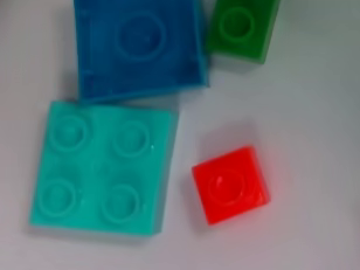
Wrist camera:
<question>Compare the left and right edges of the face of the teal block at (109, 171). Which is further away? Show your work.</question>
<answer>Normal (right, down, forward): (-0.26, -0.03, -0.97)
Result: Left.</answer>
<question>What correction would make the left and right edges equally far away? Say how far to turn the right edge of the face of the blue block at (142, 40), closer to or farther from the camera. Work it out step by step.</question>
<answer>Normal (right, down, forward): (-0.24, 0.00, -0.97)
Result: Turn it farther from the camera by 17°.</answer>
